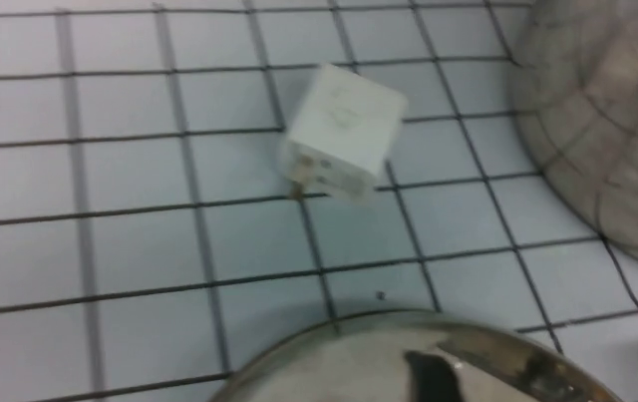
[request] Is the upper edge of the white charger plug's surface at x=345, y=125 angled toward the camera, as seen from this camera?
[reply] No.
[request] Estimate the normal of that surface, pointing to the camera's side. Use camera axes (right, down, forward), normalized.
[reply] (0.17, -0.57, -0.80)
